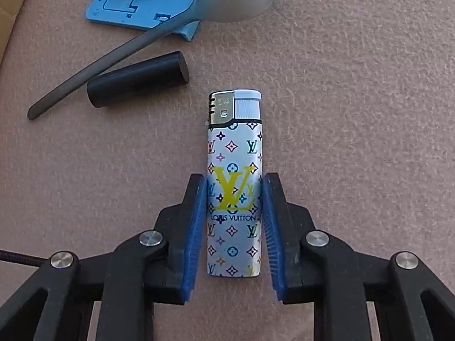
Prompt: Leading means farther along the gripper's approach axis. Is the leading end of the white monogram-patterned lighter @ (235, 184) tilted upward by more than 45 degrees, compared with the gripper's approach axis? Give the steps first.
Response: Ends: upper (236, 89); lower (234, 278)
Axis, lower to upper (right, down, forward): x=0.01, y=-1.00, z=-0.09
Fingers: x=0.02, y=-0.46, z=0.89
Result: yes

